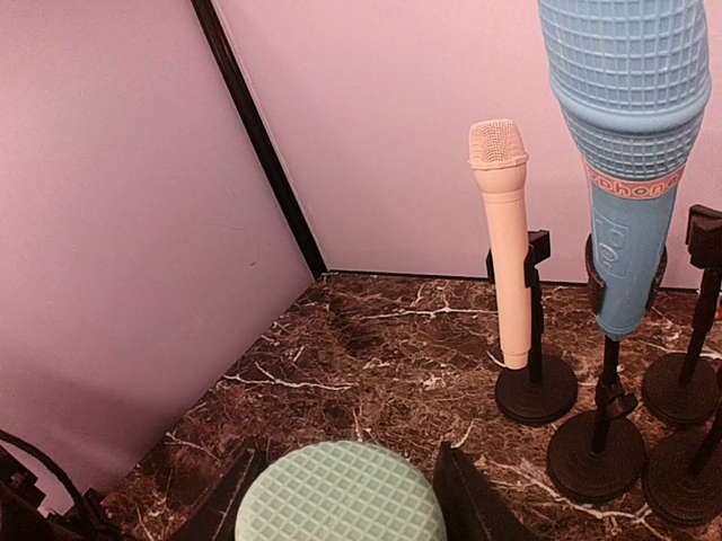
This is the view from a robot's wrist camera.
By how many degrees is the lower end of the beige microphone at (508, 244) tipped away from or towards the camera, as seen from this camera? away from the camera by 26°
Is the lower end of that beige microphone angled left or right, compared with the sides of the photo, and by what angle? right by 6°
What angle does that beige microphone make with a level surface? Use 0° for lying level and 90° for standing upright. 83°
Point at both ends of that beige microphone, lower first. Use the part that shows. (515, 369) and (491, 120)
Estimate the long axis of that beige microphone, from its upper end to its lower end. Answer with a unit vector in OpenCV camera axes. [0.24, 0.88, 0.40]
